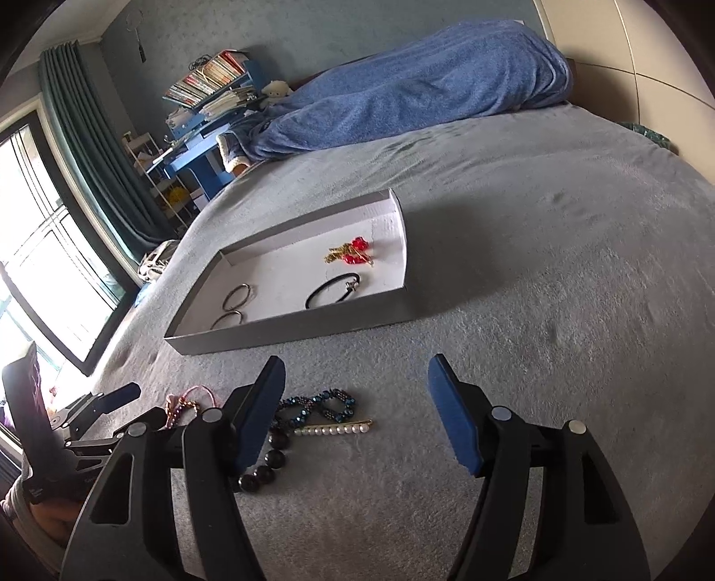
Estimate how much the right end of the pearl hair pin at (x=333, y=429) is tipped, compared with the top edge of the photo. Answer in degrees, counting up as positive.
3
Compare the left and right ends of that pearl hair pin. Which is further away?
Left
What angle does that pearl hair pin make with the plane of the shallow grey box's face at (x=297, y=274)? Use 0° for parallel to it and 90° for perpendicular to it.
0°
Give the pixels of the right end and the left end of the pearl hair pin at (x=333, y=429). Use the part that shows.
(x=373, y=426) and (x=292, y=430)
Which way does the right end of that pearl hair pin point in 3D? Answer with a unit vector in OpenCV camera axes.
(0.94, -0.24, -0.25)
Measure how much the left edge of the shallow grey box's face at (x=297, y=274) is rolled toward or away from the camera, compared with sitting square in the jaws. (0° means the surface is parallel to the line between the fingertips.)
Away by 21°
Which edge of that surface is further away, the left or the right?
Left
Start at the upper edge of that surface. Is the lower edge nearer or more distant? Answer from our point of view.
Nearer
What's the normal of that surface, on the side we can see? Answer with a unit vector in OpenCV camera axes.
(-0.34, -0.68, -0.64)
